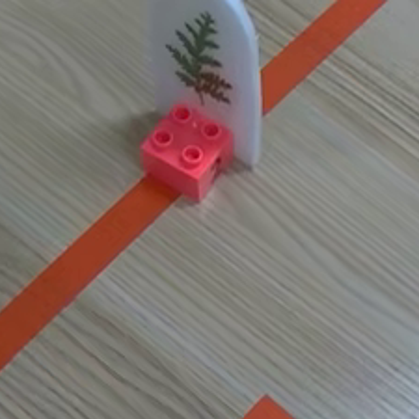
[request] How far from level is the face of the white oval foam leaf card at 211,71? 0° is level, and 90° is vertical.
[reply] 88°
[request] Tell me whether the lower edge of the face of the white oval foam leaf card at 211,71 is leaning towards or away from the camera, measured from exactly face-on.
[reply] away
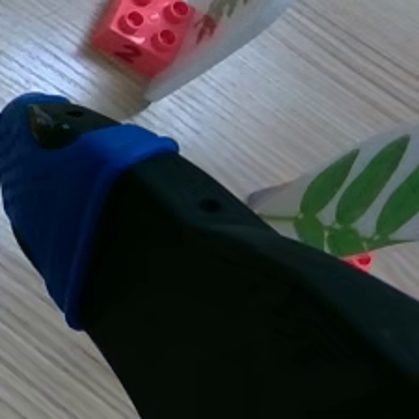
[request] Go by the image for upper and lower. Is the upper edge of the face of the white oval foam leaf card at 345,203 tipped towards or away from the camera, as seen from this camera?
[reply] away
